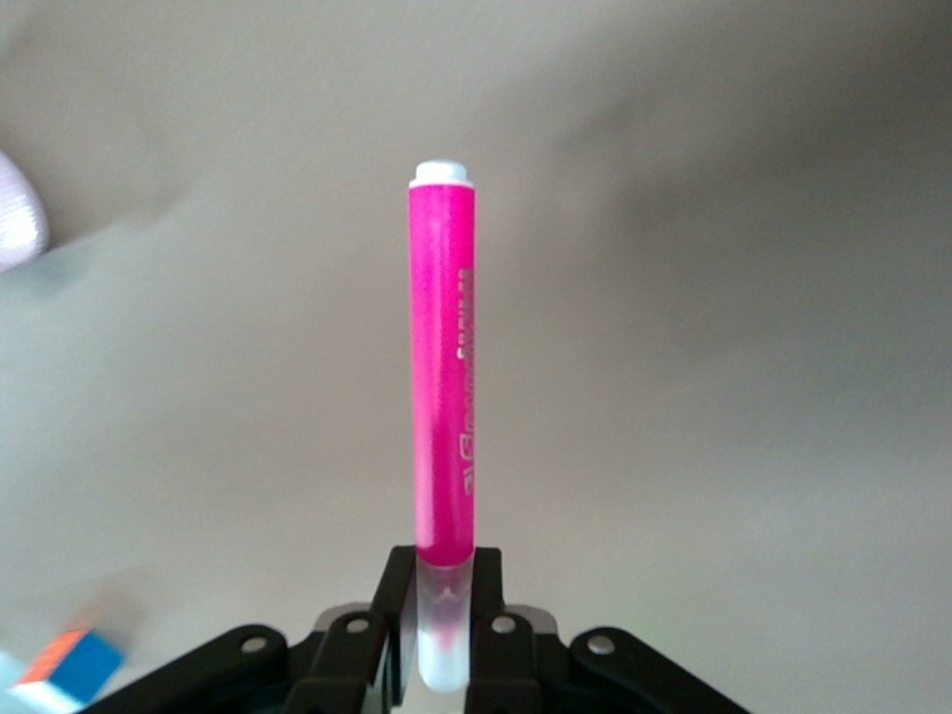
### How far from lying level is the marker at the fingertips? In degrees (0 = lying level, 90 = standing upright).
22°

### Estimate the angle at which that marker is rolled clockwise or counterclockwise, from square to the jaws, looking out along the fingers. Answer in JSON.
{"direction": "clockwise", "degrees": 2}

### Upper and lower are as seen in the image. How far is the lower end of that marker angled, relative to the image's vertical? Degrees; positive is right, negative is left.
0

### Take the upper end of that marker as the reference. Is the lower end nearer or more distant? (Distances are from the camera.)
more distant

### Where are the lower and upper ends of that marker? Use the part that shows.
(445, 691) and (445, 161)

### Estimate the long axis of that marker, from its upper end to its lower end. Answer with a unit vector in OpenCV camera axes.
(-0.01, 0.97, 0.22)

